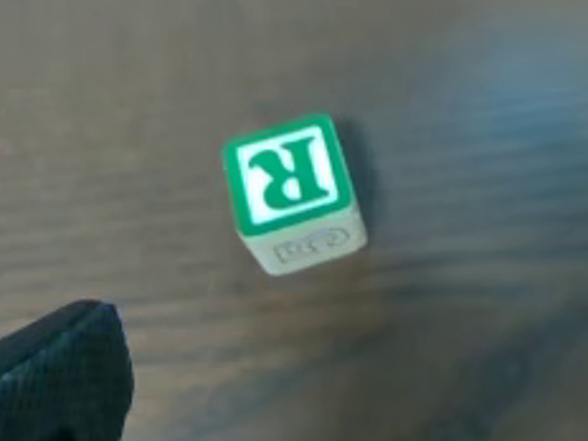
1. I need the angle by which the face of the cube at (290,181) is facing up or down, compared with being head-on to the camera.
Up by 23°.
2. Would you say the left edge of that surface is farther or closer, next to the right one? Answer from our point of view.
Farther.
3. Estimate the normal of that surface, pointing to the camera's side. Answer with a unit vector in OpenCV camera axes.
x=-0.20, y=-0.34, z=-0.92
